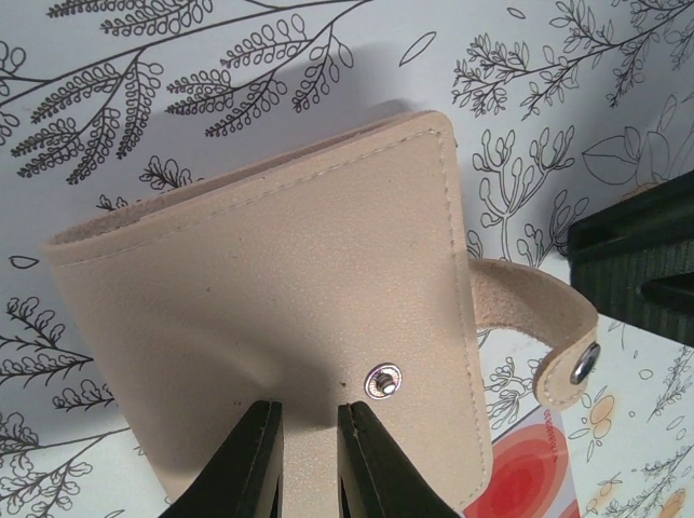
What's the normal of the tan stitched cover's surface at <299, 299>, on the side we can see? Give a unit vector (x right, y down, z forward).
x=0.44, y=0.33, z=-0.84
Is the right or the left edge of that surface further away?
right
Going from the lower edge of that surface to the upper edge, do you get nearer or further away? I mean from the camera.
nearer
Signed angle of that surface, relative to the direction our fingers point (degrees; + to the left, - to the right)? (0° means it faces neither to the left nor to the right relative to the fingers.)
-22
